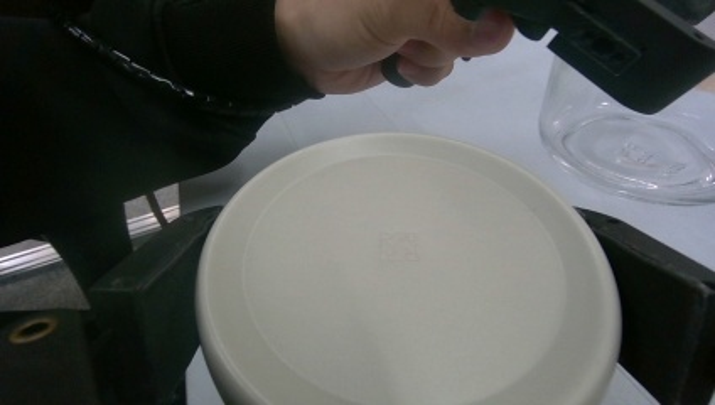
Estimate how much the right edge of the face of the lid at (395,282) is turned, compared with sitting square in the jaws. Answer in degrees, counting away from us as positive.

-1

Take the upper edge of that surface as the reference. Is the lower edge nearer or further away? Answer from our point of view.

nearer

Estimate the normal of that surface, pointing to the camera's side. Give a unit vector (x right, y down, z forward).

x=-0.01, y=-0.67, z=-0.74

